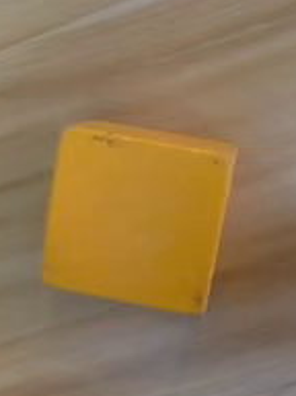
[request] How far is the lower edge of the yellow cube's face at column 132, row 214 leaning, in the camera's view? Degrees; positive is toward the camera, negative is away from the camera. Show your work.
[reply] Normal (right, down, forward): (-0.10, 0.10, -0.99)
Result: -7
